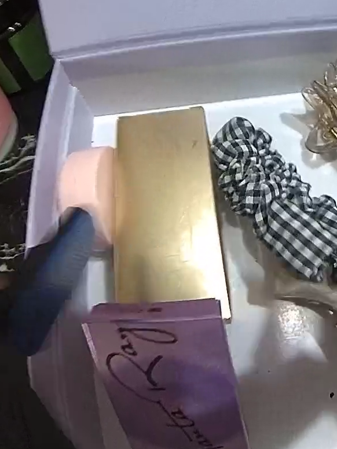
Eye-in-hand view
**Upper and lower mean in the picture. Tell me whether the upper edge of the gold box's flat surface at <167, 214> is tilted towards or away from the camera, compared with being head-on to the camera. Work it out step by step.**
Normal (right, down, forward): [-0.20, -0.25, -0.95]
Result: away

